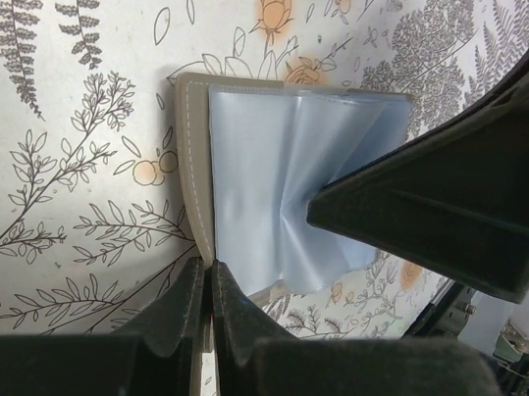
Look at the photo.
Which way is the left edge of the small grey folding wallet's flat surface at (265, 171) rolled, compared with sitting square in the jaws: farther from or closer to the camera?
closer to the camera
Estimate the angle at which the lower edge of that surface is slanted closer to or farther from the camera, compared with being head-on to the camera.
10 deg farther from the camera
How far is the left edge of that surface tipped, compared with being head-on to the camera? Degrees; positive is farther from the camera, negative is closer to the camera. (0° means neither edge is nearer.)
-44
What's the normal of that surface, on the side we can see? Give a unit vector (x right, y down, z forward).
[0.69, 0.17, -0.70]
